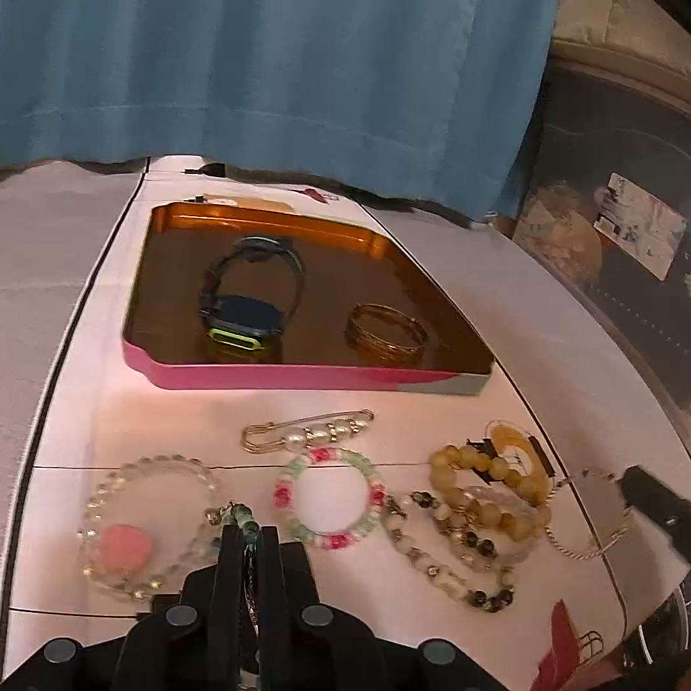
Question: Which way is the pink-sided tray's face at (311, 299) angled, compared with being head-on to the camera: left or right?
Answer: right

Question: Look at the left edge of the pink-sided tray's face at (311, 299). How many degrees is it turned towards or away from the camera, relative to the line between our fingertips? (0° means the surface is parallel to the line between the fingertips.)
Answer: towards by 7 deg

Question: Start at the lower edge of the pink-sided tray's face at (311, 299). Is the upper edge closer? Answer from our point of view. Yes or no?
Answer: no

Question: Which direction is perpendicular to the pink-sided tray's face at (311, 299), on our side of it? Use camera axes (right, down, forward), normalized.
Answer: [0.29, -0.79, -0.55]

